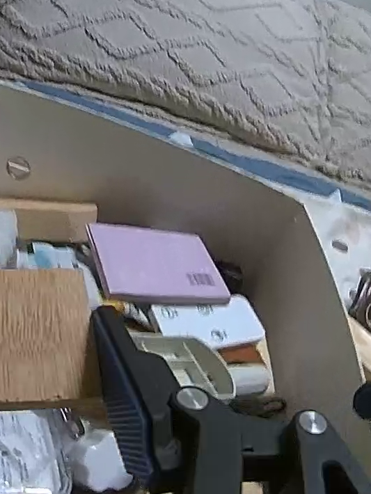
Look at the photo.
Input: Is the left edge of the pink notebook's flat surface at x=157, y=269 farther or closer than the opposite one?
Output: Closer.
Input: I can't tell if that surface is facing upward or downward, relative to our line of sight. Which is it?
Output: Up.
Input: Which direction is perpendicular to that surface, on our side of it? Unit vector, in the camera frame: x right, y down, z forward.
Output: (0.44, -0.72, -0.54)
